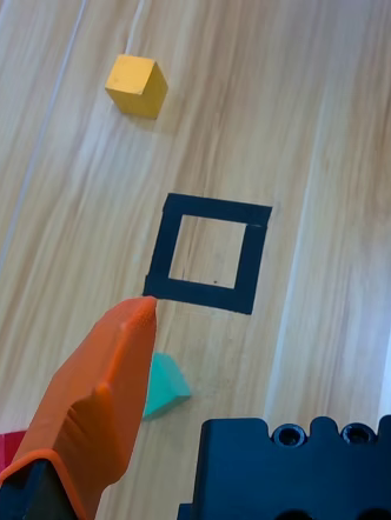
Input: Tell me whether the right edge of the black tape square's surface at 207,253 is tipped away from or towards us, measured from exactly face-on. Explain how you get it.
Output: Normal (right, down, forward): [-0.27, -0.28, -0.92]
Result: Towards us
